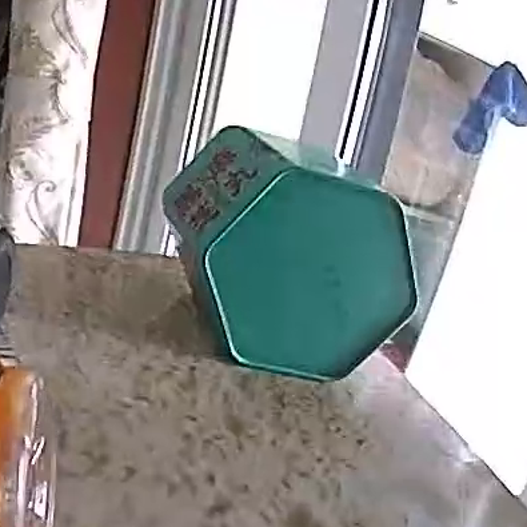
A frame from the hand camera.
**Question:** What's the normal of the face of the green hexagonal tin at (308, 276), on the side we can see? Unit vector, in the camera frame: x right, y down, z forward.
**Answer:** x=0.28, y=0.35, z=-0.89

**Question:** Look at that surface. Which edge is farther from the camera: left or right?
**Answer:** Right.

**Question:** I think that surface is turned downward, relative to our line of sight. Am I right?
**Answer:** Yes.

